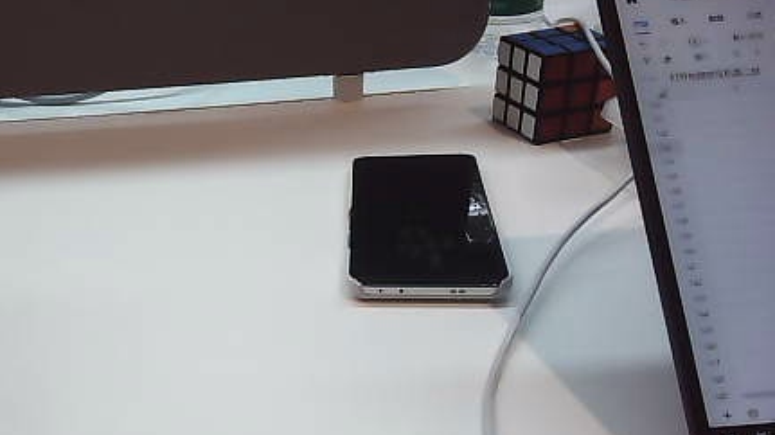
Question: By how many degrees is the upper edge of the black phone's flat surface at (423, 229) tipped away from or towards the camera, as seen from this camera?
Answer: 63 deg away

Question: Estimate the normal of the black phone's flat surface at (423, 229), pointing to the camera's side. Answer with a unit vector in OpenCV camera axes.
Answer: (0.03, -0.90, -0.44)

